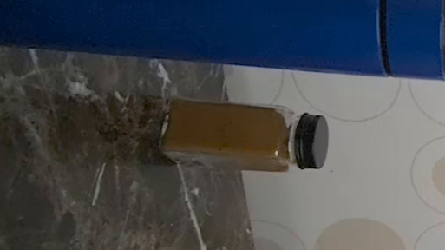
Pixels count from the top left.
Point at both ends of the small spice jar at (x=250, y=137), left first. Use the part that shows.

(x=161, y=129) and (x=328, y=145)

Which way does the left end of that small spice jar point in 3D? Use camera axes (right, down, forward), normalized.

x=-0.94, y=-0.09, z=0.34

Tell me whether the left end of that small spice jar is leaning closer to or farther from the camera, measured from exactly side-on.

Farther

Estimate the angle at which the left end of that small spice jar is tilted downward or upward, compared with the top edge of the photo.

Up by 6°

